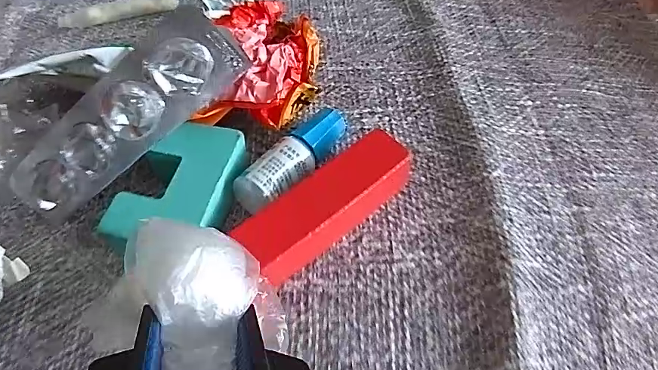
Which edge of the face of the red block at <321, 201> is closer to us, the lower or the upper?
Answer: The lower edge
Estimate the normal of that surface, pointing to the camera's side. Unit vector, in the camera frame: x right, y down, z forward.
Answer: [0.04, -0.56, -0.83]
